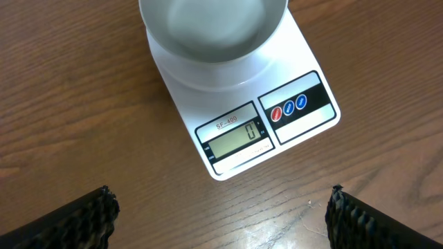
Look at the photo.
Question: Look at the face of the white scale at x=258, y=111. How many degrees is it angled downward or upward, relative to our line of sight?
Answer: 4 deg up.

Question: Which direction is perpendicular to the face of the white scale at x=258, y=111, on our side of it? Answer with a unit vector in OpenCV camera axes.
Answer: (0.00, 0.00, -1.00)

